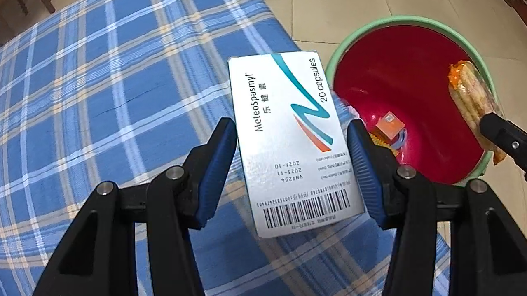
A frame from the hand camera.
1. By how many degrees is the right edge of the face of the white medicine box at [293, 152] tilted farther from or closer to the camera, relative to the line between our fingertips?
Farther by 8 deg
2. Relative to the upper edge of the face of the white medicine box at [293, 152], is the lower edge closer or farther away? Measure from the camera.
Closer
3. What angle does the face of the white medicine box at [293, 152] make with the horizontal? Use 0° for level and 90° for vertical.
6 deg
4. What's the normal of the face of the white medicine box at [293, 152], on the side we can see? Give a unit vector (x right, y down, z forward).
(0.04, -0.22, -0.97)
